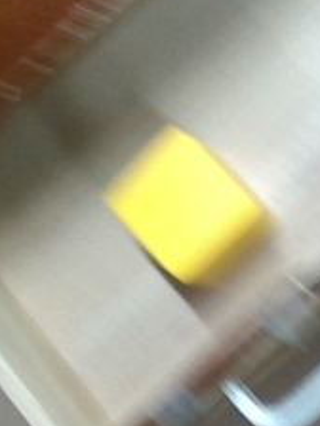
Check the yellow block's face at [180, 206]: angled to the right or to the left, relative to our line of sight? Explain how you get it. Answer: Normal (right, down, forward): x=-0.34, y=-0.12, z=-0.93
Result: to the left
